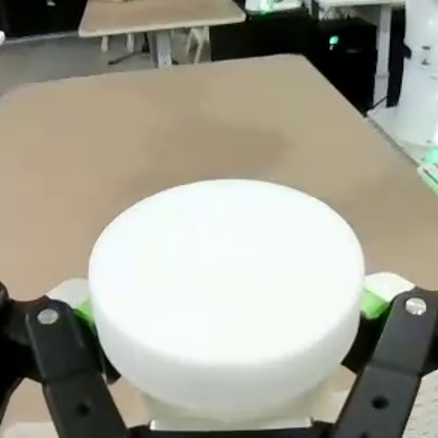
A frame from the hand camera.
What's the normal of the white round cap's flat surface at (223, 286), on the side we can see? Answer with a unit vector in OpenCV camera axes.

x=-0.05, y=-0.75, z=-0.66

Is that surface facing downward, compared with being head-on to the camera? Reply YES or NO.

NO

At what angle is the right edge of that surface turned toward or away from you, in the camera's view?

Toward by 3°.

